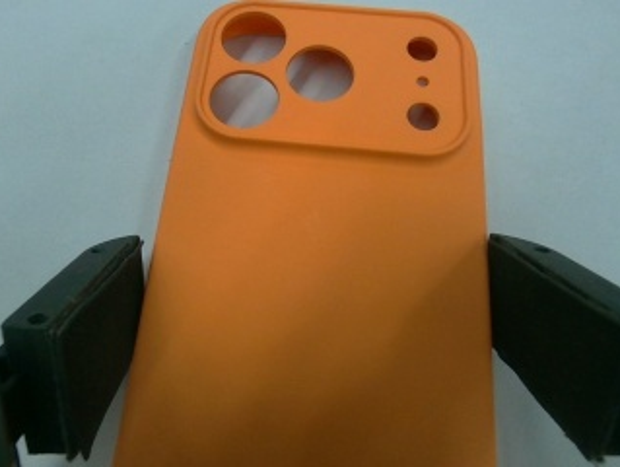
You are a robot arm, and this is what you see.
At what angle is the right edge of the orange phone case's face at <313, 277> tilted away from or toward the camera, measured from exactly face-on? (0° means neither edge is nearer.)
away from the camera by 6°

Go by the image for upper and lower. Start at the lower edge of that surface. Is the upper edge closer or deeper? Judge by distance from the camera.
deeper

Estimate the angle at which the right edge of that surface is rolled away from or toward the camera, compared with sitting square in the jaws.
toward the camera by 1°

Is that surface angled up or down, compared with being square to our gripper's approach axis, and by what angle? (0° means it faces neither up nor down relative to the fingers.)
up by 34°

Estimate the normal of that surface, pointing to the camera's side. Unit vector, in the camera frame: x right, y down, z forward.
[0.09, -0.29, -0.95]

